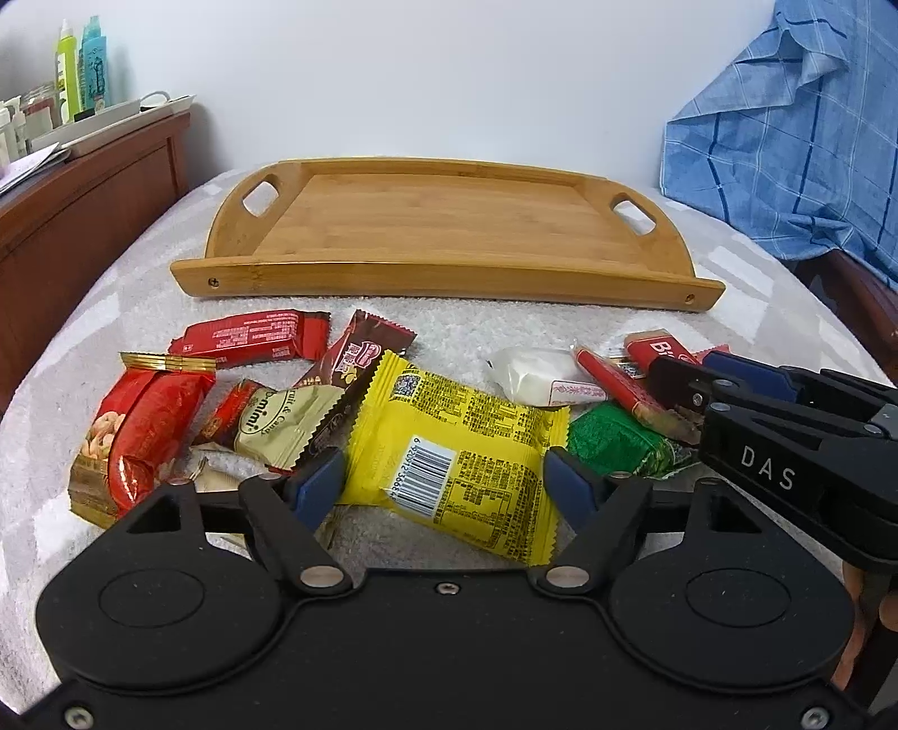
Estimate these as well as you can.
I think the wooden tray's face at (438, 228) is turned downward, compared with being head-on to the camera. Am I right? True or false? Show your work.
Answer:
Normal (right, down, forward): [0.08, -0.75, -0.66]
Result: False.
